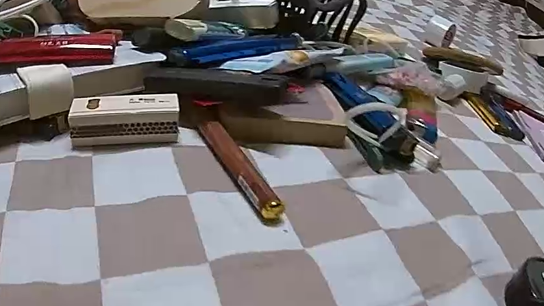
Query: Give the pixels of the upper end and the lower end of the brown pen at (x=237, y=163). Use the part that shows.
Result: (x=193, y=108) and (x=279, y=219)
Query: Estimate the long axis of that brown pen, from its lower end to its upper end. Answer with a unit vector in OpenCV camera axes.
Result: x=-0.49, y=-0.55, z=0.67
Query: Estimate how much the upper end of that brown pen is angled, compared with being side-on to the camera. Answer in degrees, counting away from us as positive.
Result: 46
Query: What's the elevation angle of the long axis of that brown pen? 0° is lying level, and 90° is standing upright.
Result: 0°
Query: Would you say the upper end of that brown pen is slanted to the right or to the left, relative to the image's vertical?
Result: Left
